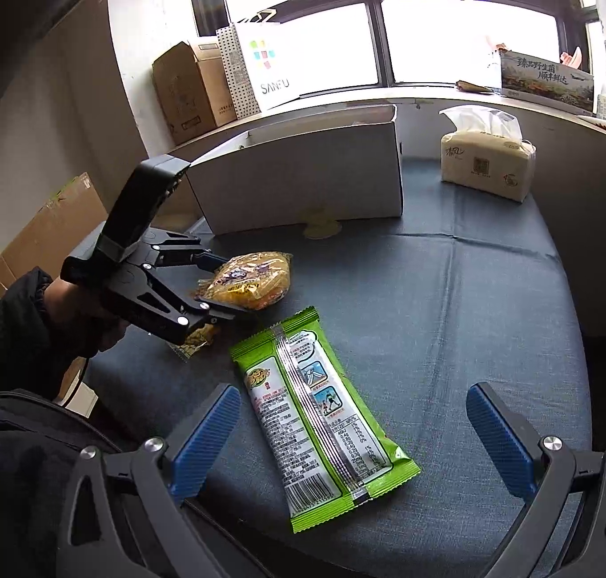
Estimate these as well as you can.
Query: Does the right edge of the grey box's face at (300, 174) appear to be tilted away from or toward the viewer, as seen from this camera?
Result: Toward
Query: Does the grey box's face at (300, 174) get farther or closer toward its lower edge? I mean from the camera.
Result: Farther
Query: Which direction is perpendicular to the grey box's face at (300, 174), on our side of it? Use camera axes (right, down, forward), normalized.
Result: x=-0.26, y=0.70, z=-0.67
